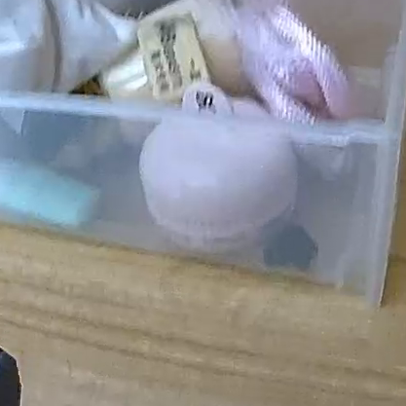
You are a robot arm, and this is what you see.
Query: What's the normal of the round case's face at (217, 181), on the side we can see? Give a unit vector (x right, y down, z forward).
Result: (-0.36, 0.72, -0.60)
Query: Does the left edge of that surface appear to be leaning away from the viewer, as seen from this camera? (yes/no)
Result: Yes
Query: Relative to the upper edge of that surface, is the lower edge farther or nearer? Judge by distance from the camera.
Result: Farther
